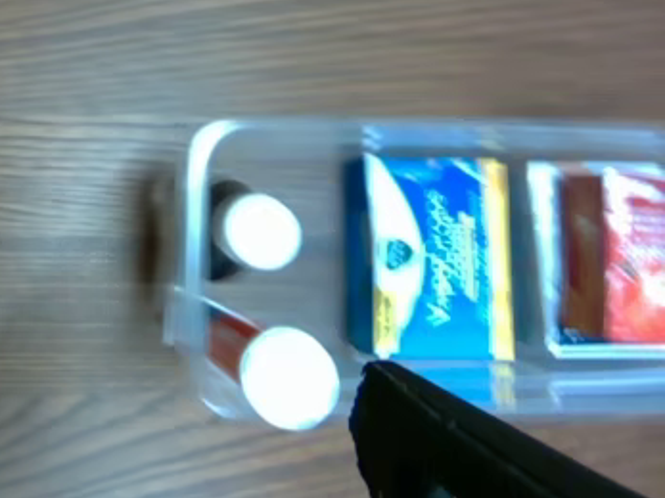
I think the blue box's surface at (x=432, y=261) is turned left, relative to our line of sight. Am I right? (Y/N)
N
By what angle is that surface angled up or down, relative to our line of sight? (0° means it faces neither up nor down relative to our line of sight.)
2 degrees down
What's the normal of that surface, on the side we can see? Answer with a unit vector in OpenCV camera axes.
(0.48, 0.01, -0.88)
